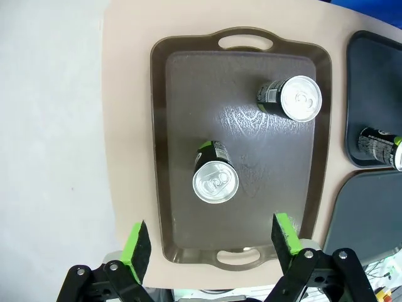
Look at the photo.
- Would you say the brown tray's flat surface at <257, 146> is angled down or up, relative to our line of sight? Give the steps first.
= Normal (right, down, forward): [0.00, 0.24, -0.97]
Result: Down.
